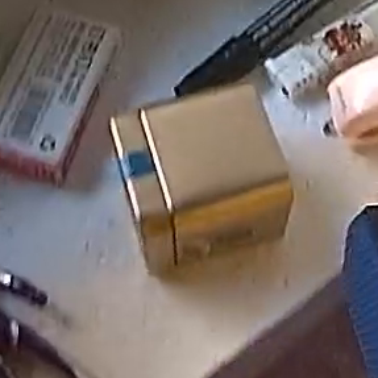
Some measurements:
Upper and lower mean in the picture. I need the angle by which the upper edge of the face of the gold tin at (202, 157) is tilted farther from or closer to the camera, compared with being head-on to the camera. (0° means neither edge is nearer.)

farther by 26 deg

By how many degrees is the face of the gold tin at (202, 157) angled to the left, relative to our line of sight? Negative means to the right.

-2

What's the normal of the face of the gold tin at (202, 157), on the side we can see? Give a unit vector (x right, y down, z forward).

(0.01, -0.40, -0.92)

